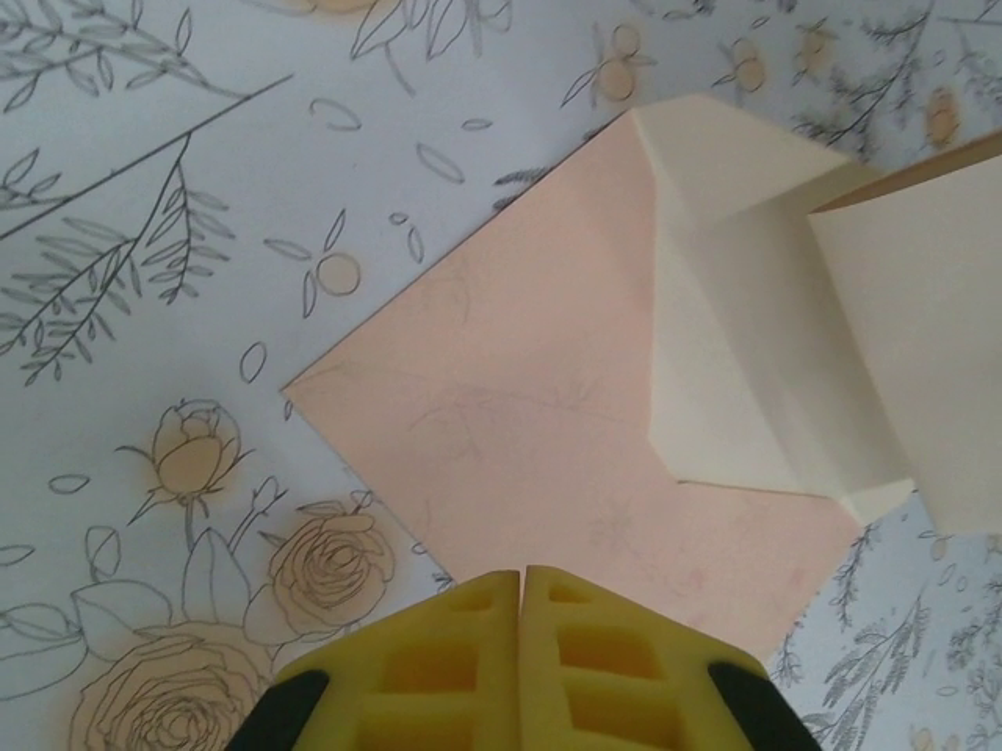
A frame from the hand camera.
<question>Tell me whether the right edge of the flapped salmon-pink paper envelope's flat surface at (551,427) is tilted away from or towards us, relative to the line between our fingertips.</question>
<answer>Away from us</answer>
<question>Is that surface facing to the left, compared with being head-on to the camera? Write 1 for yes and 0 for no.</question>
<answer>0</answer>
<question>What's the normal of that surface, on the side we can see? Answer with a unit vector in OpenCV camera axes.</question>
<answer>[0.40, 0.05, -0.91]</answer>
